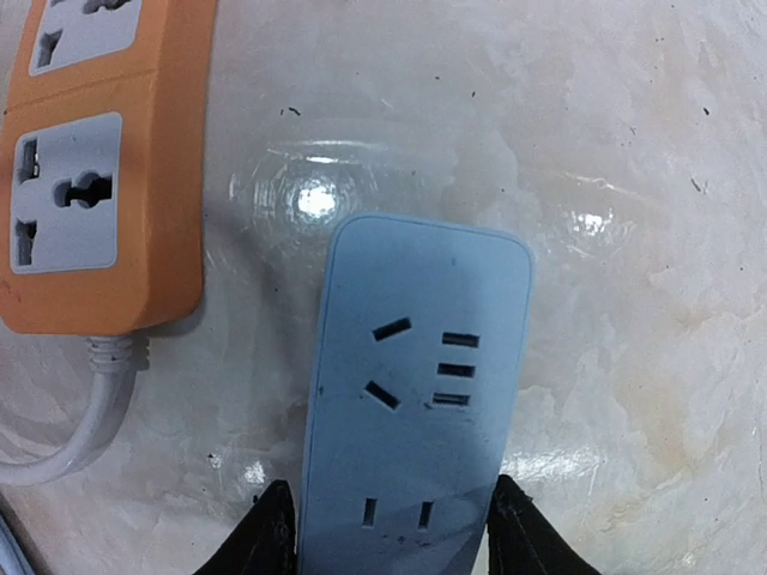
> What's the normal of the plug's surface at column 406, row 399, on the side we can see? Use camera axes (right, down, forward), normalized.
[0.08, 0.01, -1.00]
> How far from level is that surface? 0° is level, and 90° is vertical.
2 degrees
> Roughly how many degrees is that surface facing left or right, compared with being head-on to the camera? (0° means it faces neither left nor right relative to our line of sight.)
right by 8 degrees
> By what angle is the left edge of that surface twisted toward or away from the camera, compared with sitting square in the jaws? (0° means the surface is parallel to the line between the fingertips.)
toward the camera by 5 degrees
